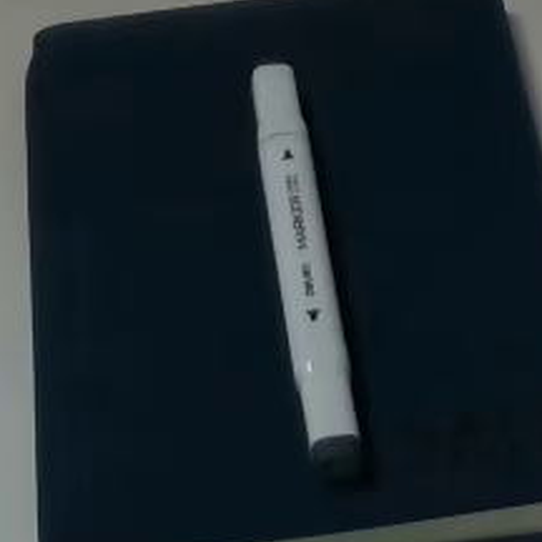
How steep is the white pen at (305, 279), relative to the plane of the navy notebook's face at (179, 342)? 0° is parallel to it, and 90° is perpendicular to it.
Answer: 1°
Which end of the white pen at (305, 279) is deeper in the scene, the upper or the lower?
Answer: the upper end
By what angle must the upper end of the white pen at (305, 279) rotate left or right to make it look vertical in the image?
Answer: turn it 9° right
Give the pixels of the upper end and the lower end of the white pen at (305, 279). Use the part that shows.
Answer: (271, 64) and (338, 483)
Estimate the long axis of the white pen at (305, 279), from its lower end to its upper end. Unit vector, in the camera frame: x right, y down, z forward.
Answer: x=-0.10, y=-0.71, z=0.69
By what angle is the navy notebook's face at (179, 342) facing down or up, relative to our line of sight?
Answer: 40° up
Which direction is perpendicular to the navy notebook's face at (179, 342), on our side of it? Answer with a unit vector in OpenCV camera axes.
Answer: x=-0.08, y=-0.67, z=-0.74
